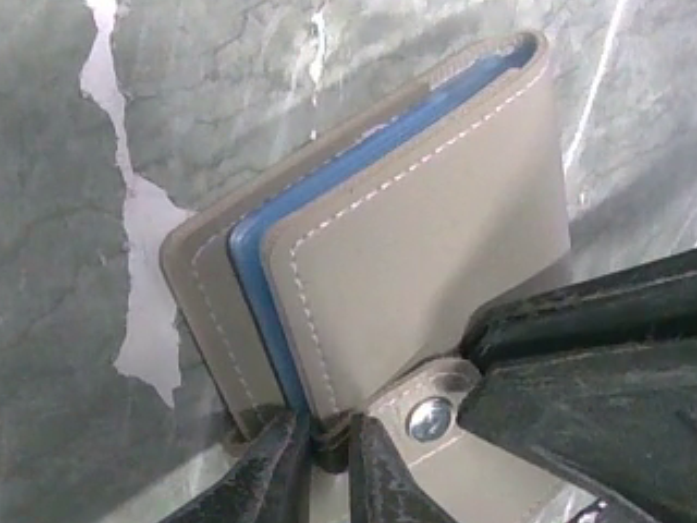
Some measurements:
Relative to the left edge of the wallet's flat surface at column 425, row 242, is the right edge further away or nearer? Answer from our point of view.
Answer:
further away
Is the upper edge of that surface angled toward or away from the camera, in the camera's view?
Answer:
toward the camera
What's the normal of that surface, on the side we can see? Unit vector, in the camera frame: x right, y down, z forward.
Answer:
x=0.61, y=0.32, z=-0.72
